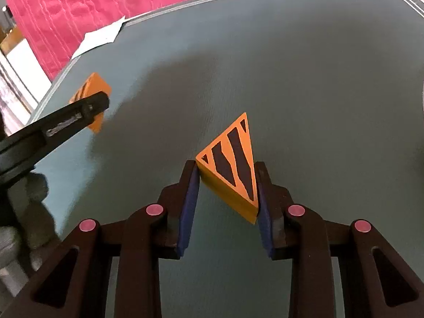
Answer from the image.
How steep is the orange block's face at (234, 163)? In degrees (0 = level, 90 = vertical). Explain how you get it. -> Normal (right, down, forward): (0.10, -0.56, -0.82)
Up: (-0.30, -0.48, -0.82)
Result: 23 degrees.
